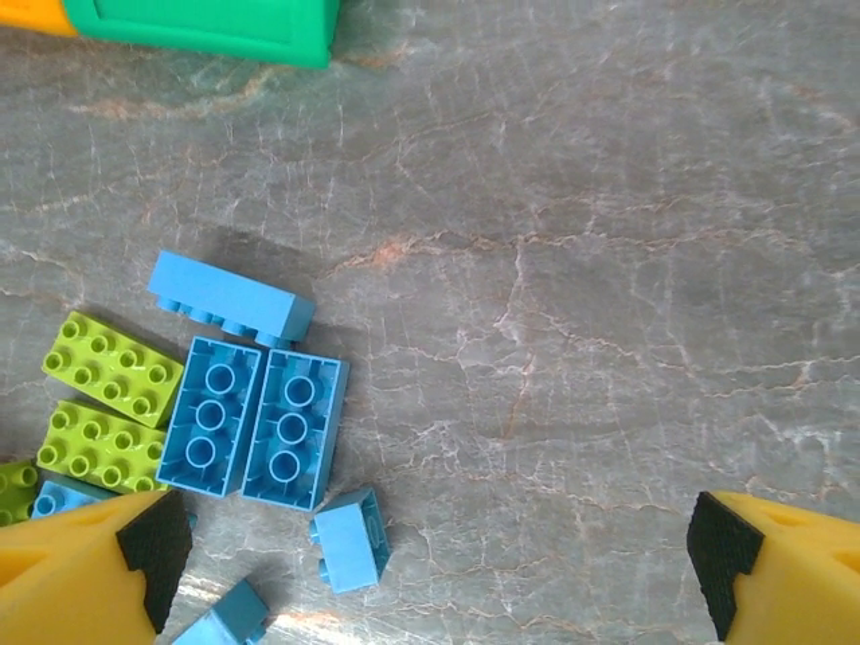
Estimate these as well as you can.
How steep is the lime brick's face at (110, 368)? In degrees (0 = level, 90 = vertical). 1°.
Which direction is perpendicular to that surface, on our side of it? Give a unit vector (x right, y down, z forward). (-0.06, -0.11, -0.99)
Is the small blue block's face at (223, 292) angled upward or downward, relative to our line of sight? Upward.
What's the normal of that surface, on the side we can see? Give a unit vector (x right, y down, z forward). (-0.05, -0.11, -0.99)
